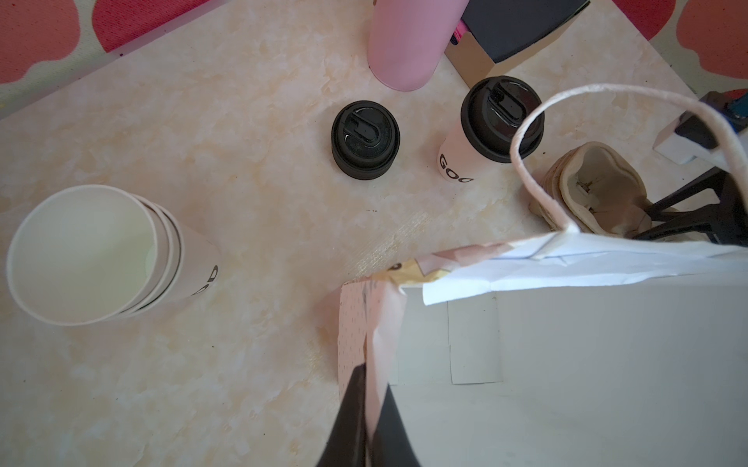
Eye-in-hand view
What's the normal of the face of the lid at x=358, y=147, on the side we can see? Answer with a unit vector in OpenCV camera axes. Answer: [0.19, -0.04, -0.98]
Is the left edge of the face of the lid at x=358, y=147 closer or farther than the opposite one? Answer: closer
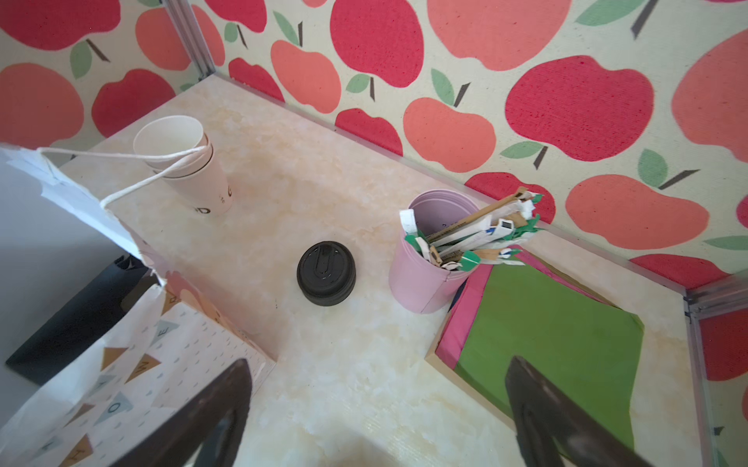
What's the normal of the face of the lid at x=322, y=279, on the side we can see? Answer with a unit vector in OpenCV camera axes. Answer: [-0.03, -0.43, -0.90]
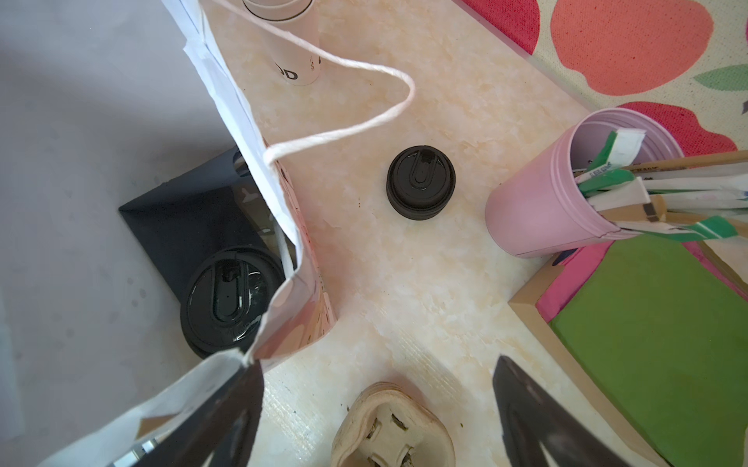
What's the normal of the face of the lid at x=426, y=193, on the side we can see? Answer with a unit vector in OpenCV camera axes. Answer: [-0.08, -0.16, -0.98]
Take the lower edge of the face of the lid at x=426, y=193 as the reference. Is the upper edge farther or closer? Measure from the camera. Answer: farther
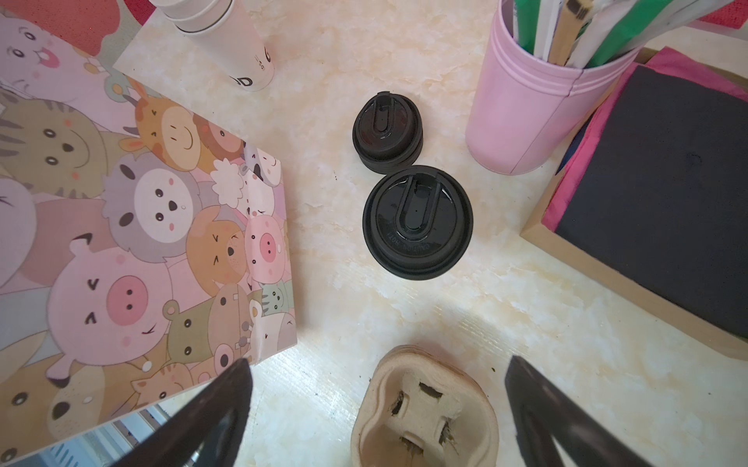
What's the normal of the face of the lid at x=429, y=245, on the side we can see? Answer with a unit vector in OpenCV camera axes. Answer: [-0.20, -0.19, -0.96]
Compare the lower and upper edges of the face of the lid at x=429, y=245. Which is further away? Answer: upper
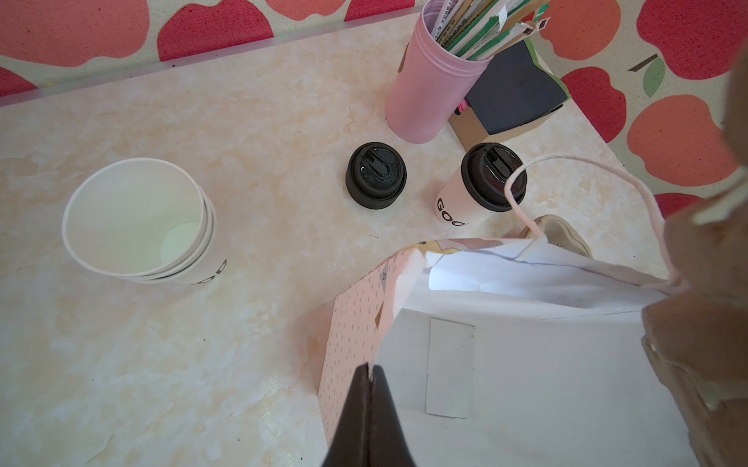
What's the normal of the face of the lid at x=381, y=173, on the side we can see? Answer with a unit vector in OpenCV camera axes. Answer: [0.27, -0.18, -0.95]
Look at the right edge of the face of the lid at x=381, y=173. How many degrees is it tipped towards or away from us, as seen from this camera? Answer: 19° away
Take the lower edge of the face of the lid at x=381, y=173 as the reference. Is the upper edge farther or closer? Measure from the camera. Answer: farther
